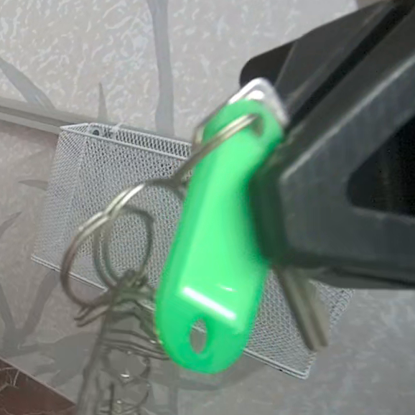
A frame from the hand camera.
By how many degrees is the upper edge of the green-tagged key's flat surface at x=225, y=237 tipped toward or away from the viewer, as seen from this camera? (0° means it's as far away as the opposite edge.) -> Away by 7°
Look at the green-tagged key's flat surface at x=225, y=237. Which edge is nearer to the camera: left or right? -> Left
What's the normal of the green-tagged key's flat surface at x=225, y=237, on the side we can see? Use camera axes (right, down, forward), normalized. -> (0.74, -0.13, -0.66)
